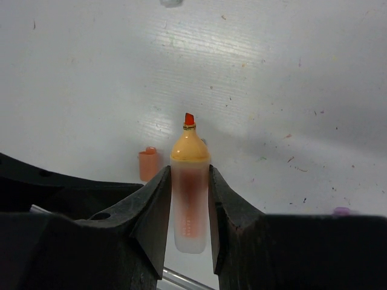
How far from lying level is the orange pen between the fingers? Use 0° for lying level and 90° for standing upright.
9 degrees
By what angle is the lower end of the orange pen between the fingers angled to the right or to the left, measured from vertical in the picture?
2 degrees right
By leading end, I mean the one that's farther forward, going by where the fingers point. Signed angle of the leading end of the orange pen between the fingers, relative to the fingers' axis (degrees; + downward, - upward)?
-63
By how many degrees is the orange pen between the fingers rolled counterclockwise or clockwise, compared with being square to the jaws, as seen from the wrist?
1 degree CCW
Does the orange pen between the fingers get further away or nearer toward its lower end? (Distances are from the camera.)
Further away
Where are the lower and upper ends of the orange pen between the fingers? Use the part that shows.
(192, 253) and (187, 113)
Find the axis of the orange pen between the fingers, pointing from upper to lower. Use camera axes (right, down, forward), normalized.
(0.02, 0.92, 0.39)
